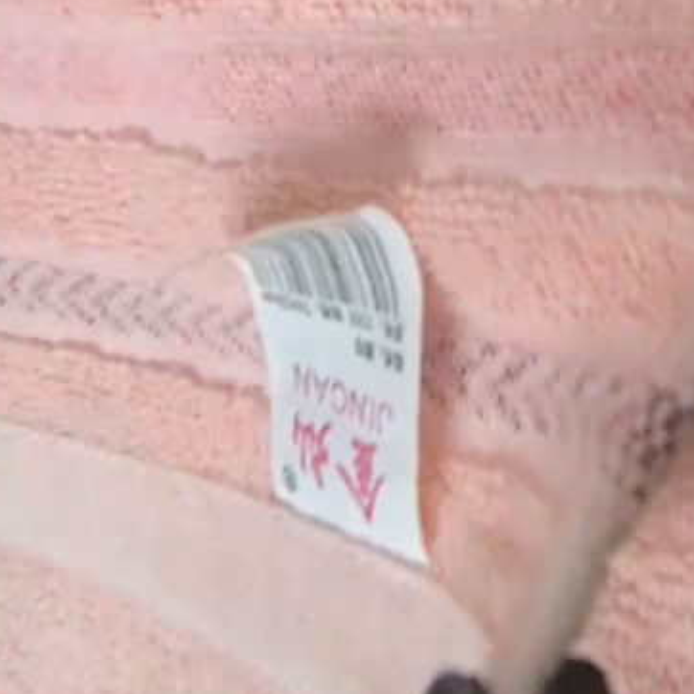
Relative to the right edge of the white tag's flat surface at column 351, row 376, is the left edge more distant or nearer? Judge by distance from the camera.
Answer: More distant
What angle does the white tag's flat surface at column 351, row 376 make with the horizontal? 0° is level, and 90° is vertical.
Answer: 6 degrees
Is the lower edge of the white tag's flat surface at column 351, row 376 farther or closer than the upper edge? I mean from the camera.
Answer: Farther
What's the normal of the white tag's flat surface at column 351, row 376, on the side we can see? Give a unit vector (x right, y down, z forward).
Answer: (-0.53, 0.42, -0.73)
